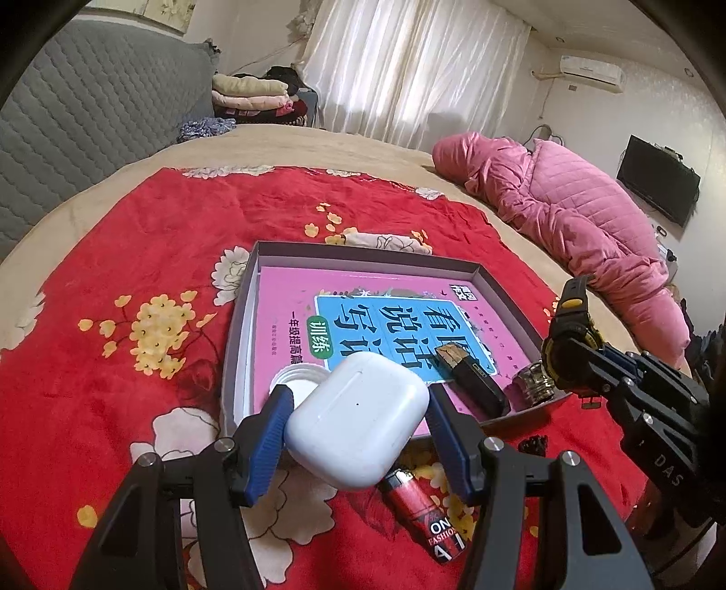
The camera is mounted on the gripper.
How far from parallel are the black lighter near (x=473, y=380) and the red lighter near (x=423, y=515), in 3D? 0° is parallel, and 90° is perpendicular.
2°
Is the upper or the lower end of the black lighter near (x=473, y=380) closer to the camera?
the lower end
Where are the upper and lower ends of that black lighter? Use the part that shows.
(x=441, y=343) and (x=503, y=417)
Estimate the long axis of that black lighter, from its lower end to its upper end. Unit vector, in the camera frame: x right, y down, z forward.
x=-0.52, y=-0.62, z=0.59
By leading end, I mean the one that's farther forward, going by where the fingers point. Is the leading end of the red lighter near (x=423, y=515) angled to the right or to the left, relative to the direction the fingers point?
left
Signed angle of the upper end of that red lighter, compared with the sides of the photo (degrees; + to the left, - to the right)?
39
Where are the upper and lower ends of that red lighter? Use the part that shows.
(x=389, y=472) and (x=457, y=556)
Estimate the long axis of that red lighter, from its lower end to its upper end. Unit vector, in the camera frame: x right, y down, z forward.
x=-0.55, y=-0.60, z=0.58
